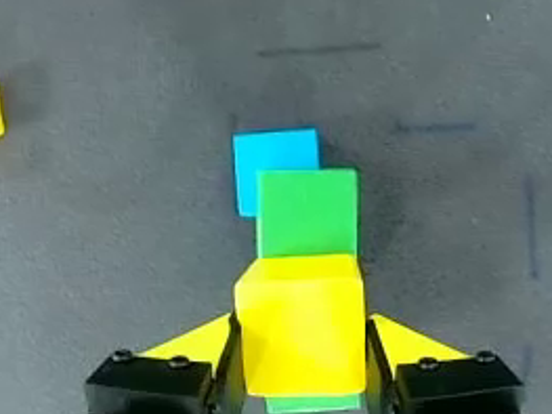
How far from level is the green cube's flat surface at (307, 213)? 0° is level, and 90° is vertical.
1°
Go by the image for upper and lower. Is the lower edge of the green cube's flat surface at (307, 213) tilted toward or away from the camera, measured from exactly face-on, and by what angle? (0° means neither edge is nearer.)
Away from the camera by 7°
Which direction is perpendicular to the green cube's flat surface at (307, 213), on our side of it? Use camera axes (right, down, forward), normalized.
[-0.11, 0.11, -0.99]
